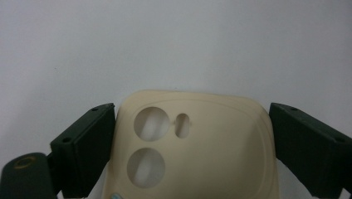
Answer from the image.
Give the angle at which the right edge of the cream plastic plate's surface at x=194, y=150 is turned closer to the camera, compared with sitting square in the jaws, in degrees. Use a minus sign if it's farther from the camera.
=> 3
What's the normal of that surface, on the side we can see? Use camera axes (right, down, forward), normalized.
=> [-0.05, -0.26, -0.96]
